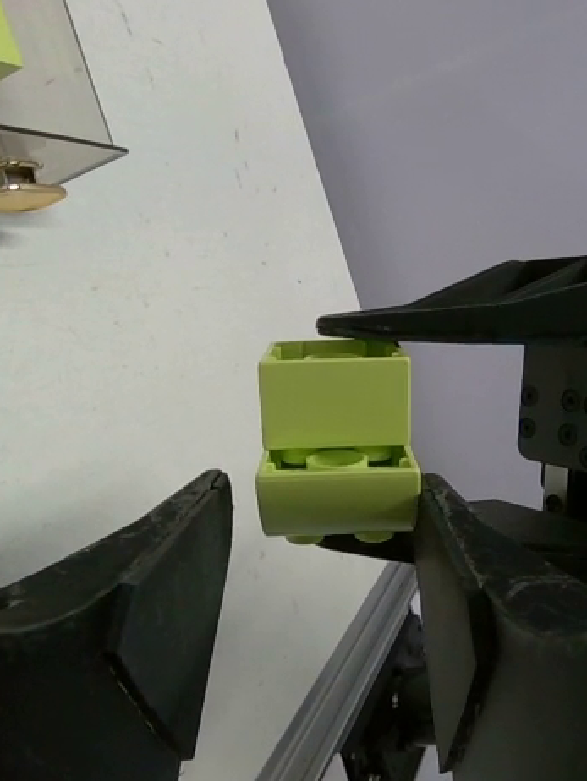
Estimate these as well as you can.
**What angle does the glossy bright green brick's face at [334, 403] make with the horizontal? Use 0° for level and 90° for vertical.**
68°

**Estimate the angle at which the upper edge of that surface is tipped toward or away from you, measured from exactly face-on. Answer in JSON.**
{"direction": "toward", "degrees": 10}

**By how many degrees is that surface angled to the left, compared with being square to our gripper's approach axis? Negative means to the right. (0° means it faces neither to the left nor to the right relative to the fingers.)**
-3

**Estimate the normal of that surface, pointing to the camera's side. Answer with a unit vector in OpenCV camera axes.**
x=-0.04, y=0.15, z=-0.99

